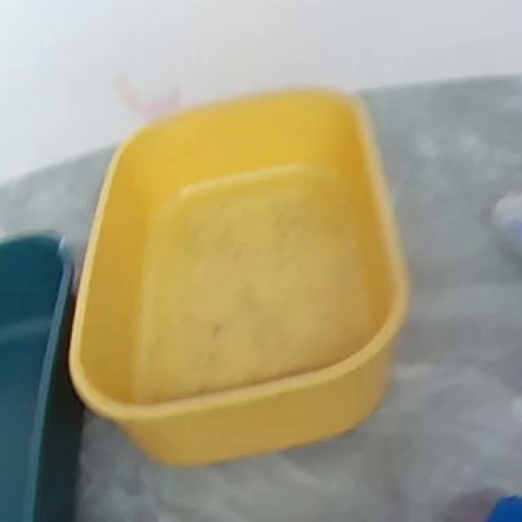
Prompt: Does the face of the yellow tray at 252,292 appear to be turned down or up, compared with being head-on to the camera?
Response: up

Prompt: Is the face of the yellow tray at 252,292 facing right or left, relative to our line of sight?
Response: left

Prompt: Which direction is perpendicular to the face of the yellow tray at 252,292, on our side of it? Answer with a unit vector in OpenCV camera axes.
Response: [-0.18, -0.71, -0.68]

